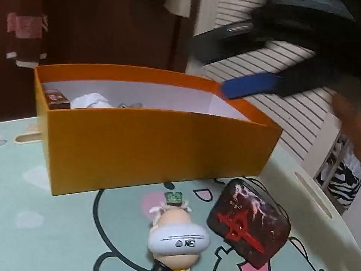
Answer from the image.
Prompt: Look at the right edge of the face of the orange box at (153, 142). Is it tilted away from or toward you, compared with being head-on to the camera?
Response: away

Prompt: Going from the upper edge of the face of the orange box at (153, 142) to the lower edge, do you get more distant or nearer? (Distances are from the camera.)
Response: more distant

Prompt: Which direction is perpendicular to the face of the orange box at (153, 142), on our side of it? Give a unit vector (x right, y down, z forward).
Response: (0.50, 0.53, -0.69)

